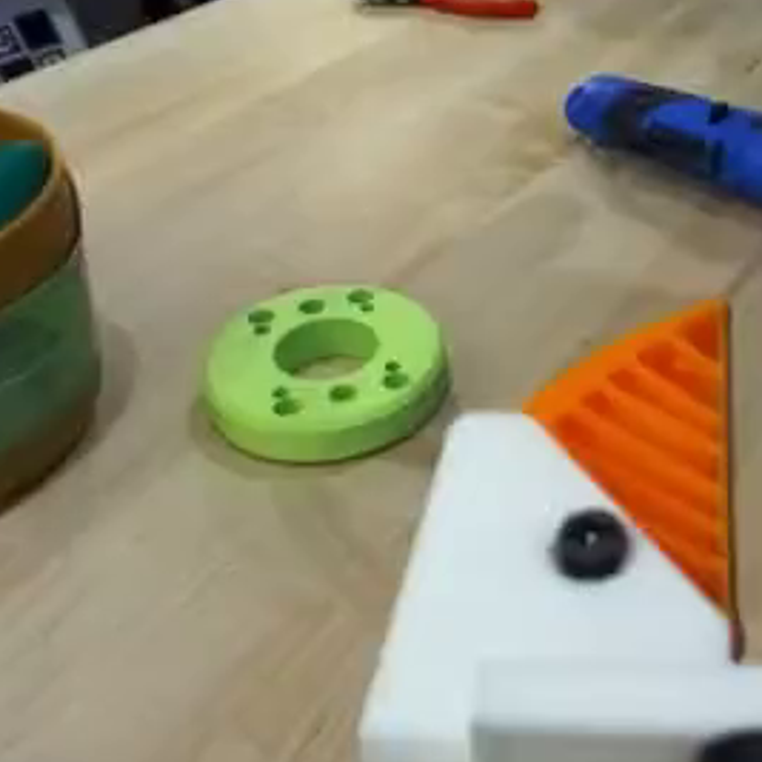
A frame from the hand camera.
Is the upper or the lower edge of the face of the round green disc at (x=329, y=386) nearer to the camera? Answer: The lower edge.
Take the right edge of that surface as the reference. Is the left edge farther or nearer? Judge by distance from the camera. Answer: Farther.
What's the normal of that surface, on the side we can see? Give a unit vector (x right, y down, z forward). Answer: [-0.11, -0.75, -0.65]
